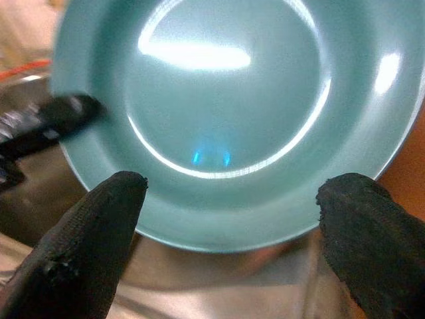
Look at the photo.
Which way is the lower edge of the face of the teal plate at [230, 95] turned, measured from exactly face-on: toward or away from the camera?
Toward the camera.
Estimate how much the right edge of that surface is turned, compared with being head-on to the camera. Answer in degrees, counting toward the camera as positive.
17
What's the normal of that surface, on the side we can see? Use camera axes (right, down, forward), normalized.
x=-0.34, y=-0.07, z=-0.94
